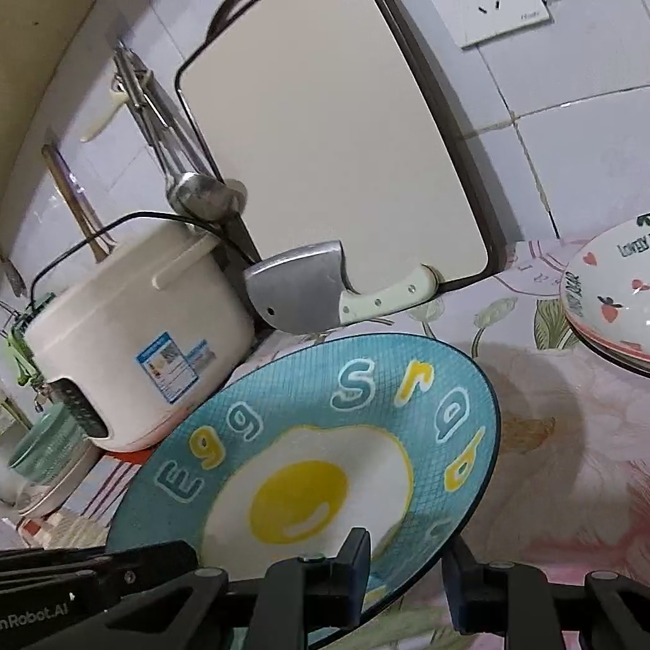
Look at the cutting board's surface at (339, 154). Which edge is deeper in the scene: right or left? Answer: The left edge.
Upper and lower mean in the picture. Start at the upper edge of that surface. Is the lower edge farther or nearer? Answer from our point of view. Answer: Farther.
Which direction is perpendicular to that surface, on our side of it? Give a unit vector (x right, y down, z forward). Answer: [-0.57, 0.43, -0.70]
